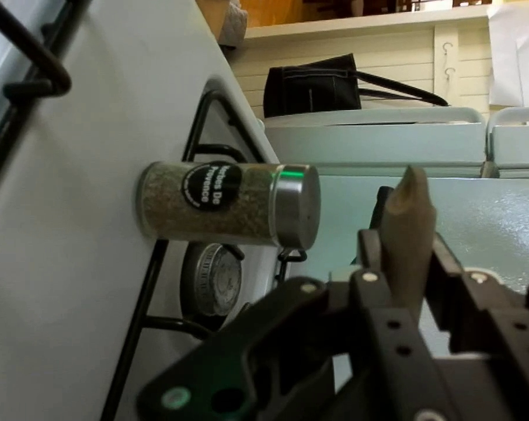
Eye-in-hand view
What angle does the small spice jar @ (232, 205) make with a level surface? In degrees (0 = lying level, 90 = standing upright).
86 degrees
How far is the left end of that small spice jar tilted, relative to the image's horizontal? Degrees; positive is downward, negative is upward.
-5
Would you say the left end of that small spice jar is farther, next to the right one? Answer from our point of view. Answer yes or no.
Yes
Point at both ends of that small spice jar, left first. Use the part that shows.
(136, 196) and (319, 212)
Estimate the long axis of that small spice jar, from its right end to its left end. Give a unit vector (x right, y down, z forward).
(-0.94, -0.08, 0.33)
